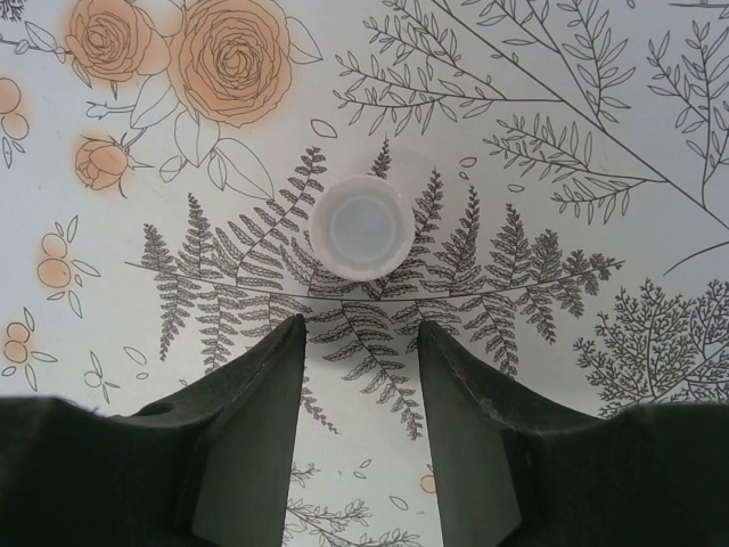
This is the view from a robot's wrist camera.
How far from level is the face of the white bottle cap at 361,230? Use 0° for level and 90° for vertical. 3°.
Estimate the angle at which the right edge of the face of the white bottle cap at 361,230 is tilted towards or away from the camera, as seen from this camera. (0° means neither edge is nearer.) Towards by 3°.
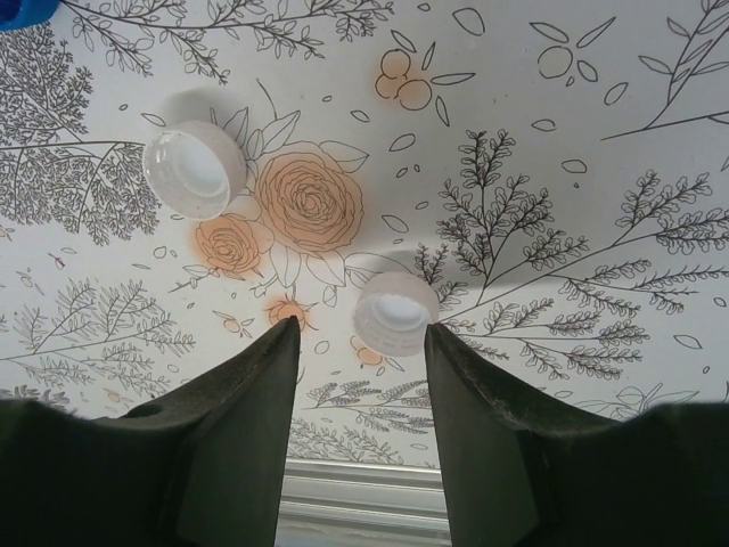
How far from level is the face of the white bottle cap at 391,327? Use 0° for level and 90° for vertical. 10°.
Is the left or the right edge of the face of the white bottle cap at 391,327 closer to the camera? Right.
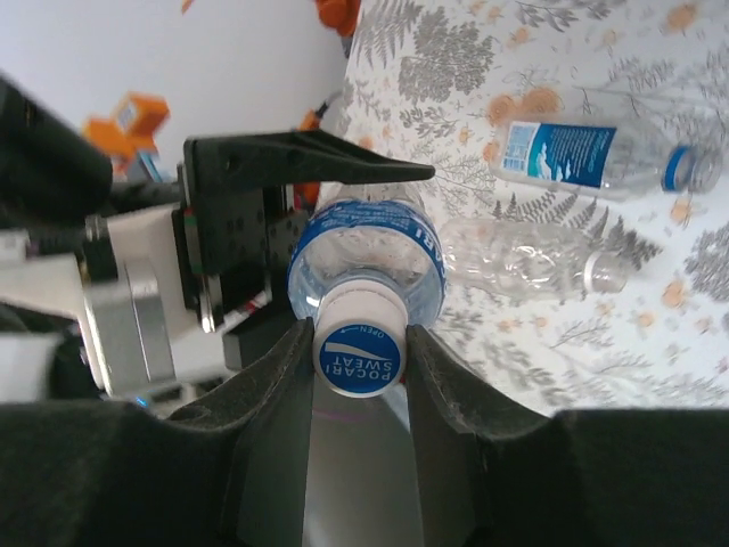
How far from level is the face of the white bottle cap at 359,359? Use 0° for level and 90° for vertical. 59°.
